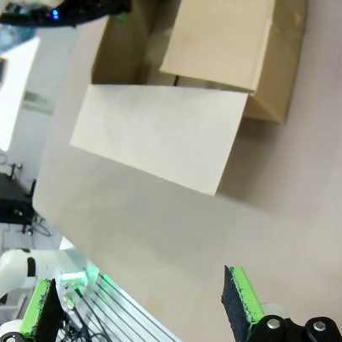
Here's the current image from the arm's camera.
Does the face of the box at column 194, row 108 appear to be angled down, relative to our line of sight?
no
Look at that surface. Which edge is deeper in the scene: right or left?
left
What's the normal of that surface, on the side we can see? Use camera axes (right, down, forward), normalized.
(-0.67, -0.19, -0.72)
